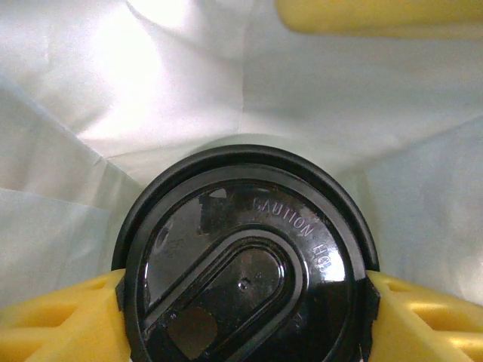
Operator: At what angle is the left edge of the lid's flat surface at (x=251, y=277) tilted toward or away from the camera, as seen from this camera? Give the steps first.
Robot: Normal (right, down, forward): [0.03, -0.12, -0.99]
Result: toward the camera by 4 degrees
